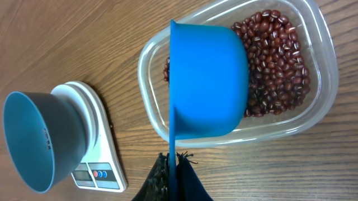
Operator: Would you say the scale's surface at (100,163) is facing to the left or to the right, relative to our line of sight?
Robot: to the left
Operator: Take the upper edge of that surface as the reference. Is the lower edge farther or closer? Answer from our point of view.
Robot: farther
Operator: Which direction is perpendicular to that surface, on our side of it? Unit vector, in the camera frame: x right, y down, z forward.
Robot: x=-0.46, y=0.23, z=-0.86
